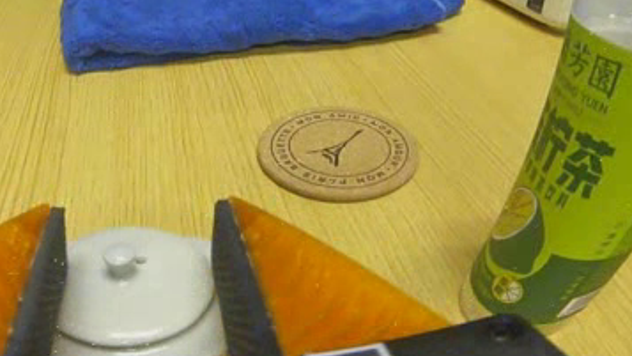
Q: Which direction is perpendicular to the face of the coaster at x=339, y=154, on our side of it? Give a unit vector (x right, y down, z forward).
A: (0.08, -0.75, -0.66)
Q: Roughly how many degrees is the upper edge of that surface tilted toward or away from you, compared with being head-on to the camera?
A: away from me by 51°
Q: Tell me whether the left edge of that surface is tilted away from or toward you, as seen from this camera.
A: toward me
